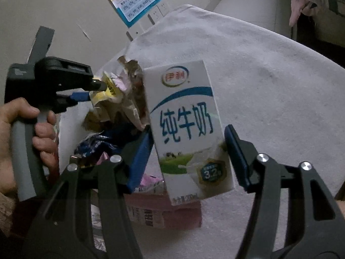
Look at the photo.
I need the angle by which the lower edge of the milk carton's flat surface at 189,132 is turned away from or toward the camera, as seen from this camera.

Away from the camera by 2°.

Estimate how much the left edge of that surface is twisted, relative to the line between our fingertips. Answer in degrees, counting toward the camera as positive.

4

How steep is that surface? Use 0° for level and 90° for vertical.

34°.

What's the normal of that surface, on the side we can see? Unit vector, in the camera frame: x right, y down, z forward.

(-0.03, 0.01, -1.00)

